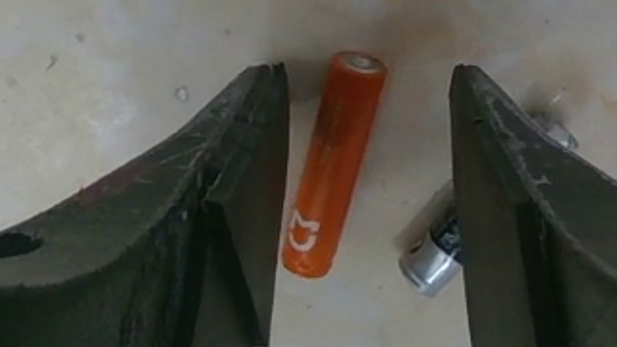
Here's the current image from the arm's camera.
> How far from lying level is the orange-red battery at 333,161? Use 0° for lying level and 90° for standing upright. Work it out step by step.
Ends: upper 362,52; lower 303,276
Axis, lower to upper (right, down, forward): [0.22, -0.87, -0.45]
Up: [0.09, 0.53, -0.85]
Result: 3°
